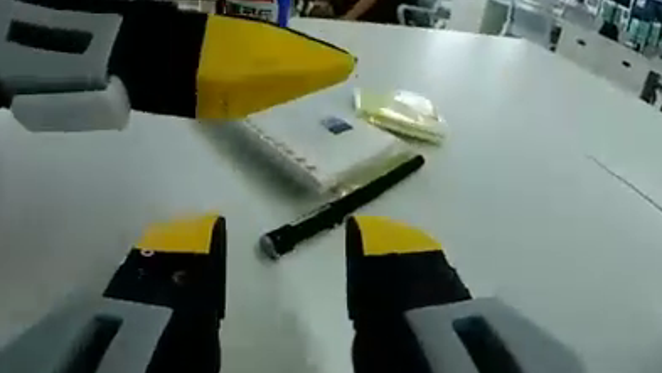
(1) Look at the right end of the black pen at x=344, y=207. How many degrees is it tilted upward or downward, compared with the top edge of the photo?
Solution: 30 degrees up
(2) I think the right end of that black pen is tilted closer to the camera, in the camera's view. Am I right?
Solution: no
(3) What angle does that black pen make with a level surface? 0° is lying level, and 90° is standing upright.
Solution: 1 degree
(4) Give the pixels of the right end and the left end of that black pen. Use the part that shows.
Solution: x=422, y=156 and x=261, y=251
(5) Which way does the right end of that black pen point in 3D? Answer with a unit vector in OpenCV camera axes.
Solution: x=0.66, y=-0.33, z=0.68
